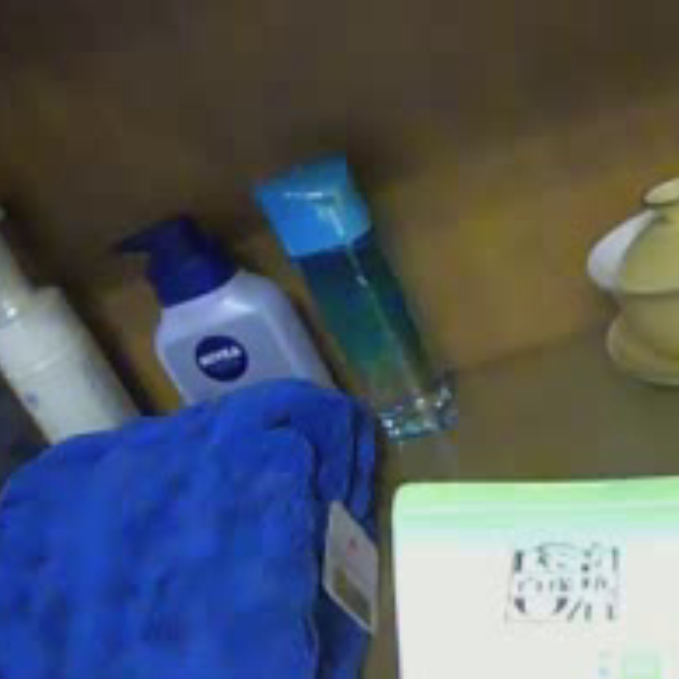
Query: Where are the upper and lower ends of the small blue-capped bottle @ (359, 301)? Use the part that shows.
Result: (296, 166) and (423, 436)
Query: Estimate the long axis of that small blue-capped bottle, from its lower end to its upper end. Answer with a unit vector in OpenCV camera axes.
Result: (-0.36, -0.83, -0.42)
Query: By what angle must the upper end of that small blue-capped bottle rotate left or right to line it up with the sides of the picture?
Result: Turn it 25° right
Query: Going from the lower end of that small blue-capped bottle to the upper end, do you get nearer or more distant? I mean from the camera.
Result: Nearer
